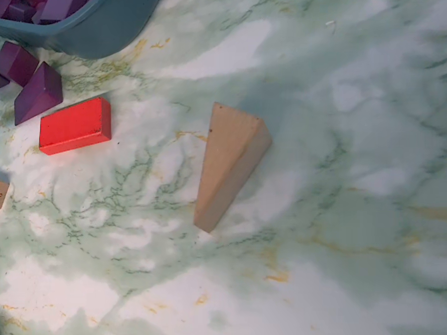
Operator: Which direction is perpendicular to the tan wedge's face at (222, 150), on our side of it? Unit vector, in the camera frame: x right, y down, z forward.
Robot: [-0.18, -0.28, -0.94]
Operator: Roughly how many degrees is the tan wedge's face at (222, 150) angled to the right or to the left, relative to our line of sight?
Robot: 12° to the left.
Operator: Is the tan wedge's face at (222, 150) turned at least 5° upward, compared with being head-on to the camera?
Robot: Yes.
